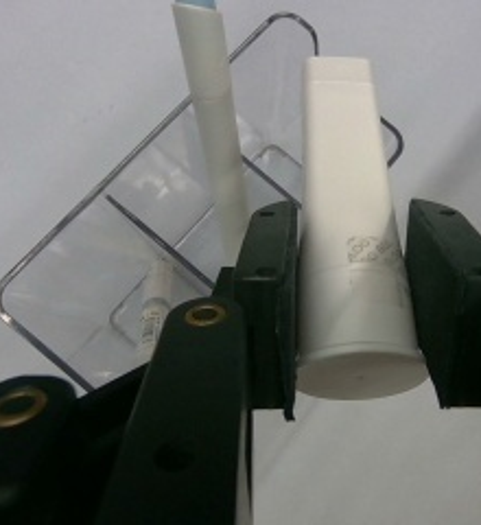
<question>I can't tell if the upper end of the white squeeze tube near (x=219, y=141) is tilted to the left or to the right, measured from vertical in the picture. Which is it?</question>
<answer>To the left.</answer>
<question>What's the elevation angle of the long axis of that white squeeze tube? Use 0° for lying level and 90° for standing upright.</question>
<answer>64°.</answer>
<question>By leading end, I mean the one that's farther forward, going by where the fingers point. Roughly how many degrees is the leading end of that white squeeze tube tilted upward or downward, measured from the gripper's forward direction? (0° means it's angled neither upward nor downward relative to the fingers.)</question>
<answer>53° downward.</answer>
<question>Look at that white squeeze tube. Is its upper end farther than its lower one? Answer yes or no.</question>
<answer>No.</answer>
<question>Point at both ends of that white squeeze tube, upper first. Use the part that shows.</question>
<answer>(x=193, y=1) and (x=243, y=263)</answer>
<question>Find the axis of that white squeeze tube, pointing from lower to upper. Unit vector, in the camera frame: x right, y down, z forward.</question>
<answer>x=-0.12, y=-0.59, z=-0.80</answer>
